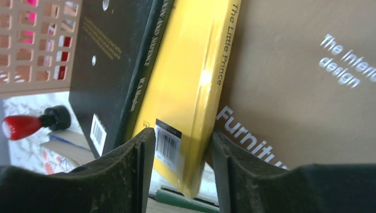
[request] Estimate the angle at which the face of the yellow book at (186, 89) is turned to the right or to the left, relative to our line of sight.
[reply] left by 43°
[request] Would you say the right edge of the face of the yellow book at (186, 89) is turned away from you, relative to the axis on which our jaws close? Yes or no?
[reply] no
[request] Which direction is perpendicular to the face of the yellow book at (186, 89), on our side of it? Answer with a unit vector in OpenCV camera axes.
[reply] x=-0.67, y=0.03, z=-0.74
